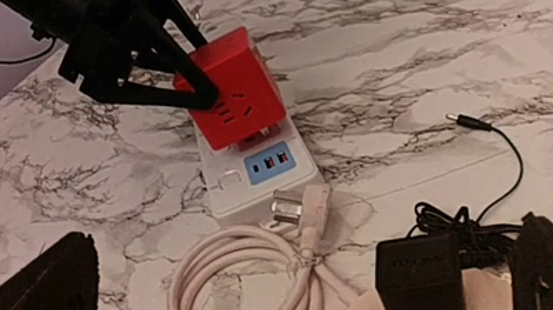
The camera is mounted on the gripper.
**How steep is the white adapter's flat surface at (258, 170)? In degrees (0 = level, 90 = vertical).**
8 deg

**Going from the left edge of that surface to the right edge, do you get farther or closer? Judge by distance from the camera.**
closer

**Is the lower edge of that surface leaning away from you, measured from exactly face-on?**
nope

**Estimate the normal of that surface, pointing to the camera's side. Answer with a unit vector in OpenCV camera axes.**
[-0.43, -0.61, -0.67]

